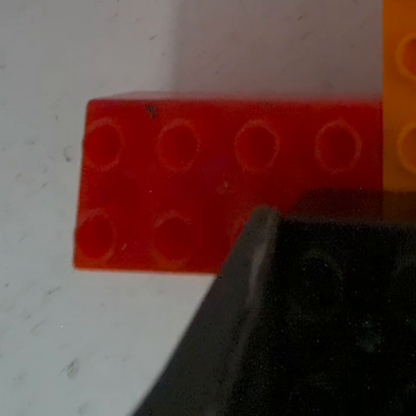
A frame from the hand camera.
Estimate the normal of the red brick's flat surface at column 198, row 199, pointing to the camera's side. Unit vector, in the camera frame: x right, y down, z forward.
(-0.34, 0.24, -0.91)
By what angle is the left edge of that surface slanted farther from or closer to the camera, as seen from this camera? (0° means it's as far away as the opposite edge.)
farther by 21°
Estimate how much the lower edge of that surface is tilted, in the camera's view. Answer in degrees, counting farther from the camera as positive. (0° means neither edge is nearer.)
14
